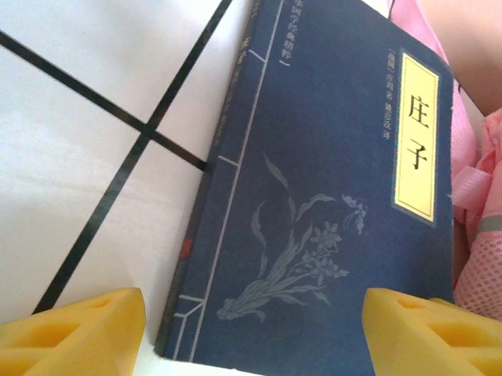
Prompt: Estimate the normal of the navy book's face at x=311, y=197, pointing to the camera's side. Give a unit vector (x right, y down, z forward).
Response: (0.42, -0.22, -0.88)

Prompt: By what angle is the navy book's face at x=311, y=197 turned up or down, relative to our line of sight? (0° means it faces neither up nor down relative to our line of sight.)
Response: 14° up.

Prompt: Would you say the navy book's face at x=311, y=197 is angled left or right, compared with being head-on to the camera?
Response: Right.

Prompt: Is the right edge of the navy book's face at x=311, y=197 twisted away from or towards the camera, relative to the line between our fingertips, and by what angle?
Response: 25° away.

